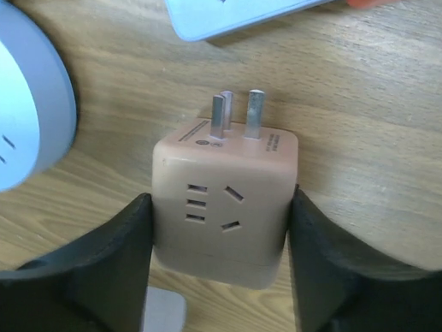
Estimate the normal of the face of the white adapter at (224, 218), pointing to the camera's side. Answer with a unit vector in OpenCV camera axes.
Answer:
x=-0.20, y=0.35, z=-0.91
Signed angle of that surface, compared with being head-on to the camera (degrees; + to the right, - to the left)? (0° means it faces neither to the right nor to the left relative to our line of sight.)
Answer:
-13
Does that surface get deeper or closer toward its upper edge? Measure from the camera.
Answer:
Closer
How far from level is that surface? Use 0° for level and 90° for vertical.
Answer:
1°
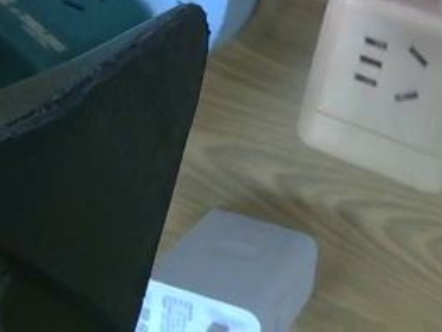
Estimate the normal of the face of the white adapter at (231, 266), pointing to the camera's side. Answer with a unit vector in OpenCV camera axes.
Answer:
x=0.08, y=-0.89, z=-0.45
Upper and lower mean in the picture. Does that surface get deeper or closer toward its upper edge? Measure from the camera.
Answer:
Deeper
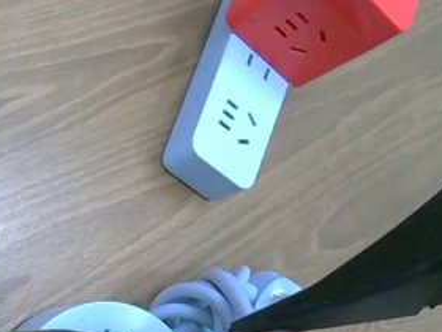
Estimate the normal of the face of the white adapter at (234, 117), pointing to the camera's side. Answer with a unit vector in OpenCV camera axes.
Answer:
x=0.67, y=-0.27, z=-0.69
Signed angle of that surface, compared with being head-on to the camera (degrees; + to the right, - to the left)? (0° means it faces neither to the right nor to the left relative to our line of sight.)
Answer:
46
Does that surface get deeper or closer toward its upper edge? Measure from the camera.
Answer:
Deeper
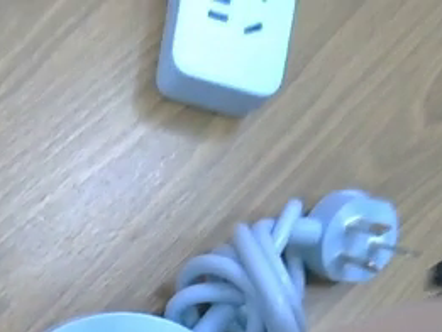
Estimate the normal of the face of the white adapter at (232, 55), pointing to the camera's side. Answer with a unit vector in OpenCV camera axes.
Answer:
x=0.36, y=-0.26, z=-0.90
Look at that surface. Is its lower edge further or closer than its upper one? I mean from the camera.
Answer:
Closer
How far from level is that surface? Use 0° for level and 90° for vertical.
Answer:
1°
